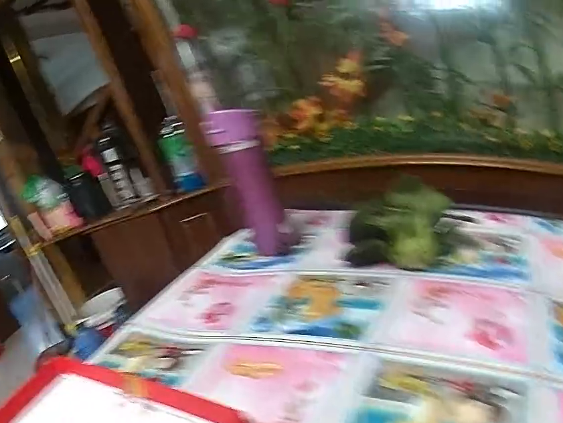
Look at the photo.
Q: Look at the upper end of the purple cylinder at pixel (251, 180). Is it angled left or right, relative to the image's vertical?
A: left
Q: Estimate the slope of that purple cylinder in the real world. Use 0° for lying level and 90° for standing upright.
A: 89 degrees
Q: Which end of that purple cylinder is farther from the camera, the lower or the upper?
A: lower
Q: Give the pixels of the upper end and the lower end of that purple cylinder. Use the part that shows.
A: (225, 107) and (276, 254)
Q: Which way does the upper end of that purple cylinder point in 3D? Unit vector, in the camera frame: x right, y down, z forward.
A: x=-0.26, y=-0.93, z=-0.25
